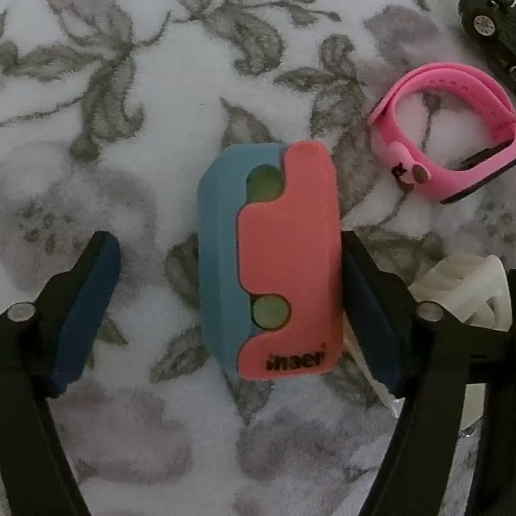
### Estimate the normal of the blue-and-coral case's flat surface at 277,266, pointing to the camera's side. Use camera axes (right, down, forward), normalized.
x=0.02, y=0.01, z=-1.00

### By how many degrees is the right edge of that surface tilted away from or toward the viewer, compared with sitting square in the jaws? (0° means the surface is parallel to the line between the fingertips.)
5° toward.

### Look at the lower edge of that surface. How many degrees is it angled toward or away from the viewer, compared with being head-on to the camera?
2° away.

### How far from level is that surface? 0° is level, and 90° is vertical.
3°.

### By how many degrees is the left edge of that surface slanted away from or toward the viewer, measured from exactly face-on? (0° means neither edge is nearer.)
4° toward.

